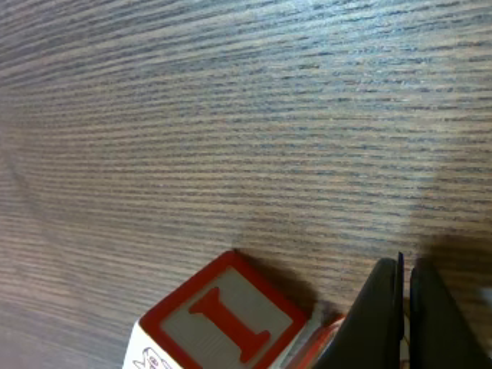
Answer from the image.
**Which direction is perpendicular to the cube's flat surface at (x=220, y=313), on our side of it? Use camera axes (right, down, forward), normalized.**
(0.25, -0.62, -0.74)

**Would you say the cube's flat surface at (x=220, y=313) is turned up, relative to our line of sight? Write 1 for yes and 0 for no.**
1

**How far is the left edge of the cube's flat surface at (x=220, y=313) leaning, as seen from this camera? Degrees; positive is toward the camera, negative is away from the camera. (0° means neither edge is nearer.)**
13

